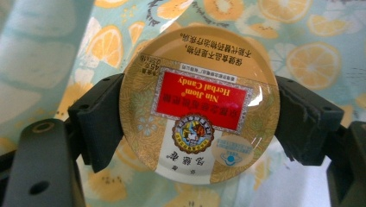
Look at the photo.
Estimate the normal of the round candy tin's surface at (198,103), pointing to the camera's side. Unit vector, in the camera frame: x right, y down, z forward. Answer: [-0.03, 0.06, -1.00]
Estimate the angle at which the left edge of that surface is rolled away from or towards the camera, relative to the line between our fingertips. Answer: 2° away from the camera
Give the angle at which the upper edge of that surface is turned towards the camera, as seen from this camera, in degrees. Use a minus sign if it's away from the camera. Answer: 3
